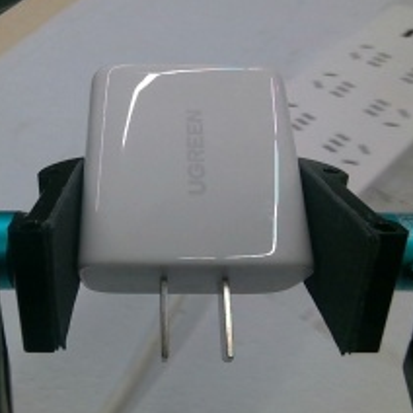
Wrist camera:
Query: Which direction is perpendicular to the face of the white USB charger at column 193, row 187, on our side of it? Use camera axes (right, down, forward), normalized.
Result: x=0.10, y=-0.38, z=-0.92
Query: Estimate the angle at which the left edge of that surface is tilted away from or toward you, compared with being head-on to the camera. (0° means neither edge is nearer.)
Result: 5 degrees toward me
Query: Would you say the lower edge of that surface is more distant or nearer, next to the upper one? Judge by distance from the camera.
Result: Nearer
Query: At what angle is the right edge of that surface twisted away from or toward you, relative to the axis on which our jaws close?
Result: 1 degree toward me
